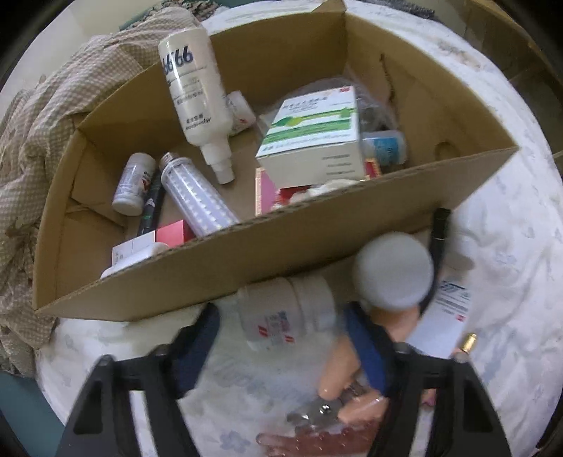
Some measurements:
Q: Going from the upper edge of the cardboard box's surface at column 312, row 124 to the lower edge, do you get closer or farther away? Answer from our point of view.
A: Closer
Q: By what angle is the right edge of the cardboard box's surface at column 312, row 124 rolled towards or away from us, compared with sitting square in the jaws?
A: 20 degrees towards
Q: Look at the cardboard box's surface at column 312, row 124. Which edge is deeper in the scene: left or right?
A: Left
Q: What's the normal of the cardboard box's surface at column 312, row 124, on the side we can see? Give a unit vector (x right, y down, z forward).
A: [-0.33, -0.54, -0.78]
